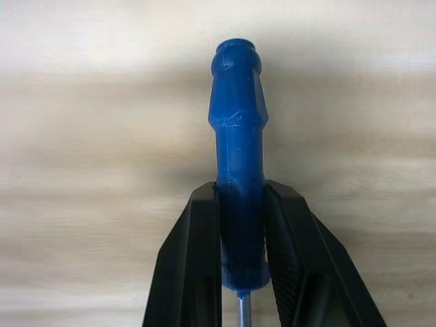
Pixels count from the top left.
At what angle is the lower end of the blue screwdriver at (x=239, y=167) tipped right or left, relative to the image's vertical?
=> 2° right.
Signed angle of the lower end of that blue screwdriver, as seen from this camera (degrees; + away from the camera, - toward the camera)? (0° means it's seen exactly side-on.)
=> 2
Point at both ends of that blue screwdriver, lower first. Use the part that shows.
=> (x=243, y=298) and (x=235, y=38)
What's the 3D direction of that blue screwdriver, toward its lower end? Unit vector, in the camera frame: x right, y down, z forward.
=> x=0.03, y=1.00, z=0.01
